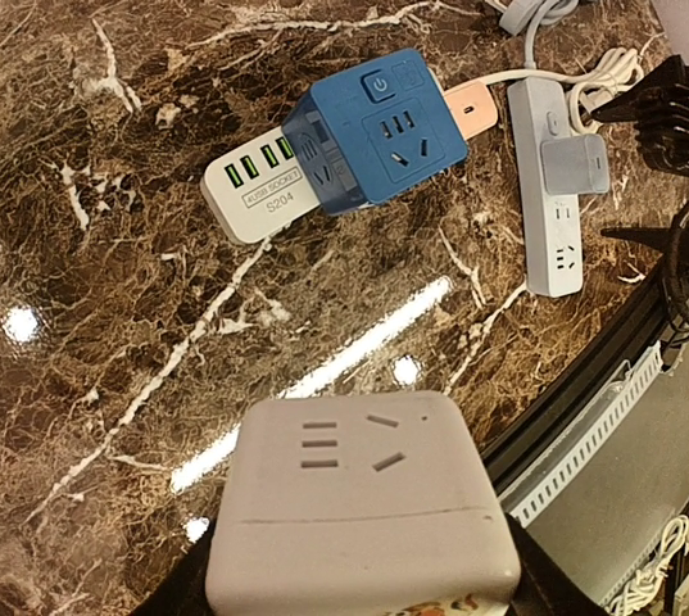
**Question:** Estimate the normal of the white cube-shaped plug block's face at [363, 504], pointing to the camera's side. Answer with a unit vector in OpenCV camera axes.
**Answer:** [-0.03, -0.91, -0.41]

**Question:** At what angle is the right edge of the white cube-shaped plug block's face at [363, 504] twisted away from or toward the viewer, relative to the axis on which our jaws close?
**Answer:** Away from the viewer by 1°

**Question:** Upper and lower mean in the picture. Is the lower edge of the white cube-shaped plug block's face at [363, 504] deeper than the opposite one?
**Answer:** No

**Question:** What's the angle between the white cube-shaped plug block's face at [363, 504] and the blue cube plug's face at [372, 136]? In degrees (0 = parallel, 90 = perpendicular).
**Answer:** 74°

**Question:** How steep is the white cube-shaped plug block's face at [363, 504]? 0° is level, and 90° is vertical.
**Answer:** 75°

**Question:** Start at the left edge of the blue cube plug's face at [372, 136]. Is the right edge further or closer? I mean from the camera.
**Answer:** Further

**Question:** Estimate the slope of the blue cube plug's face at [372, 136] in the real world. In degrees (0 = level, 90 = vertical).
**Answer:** 2°

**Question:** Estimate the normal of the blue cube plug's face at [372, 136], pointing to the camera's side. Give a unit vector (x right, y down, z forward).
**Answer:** [0.33, 0.12, -0.94]

